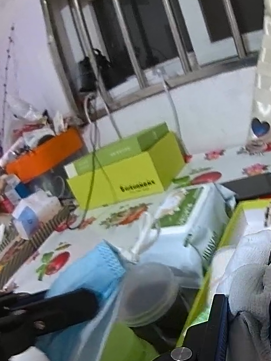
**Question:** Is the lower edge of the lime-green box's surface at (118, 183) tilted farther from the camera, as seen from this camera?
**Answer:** Yep.

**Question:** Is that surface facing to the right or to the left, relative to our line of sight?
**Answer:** To the left.

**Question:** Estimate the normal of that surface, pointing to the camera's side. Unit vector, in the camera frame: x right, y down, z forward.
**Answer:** x=-0.43, y=0.46, z=-0.78

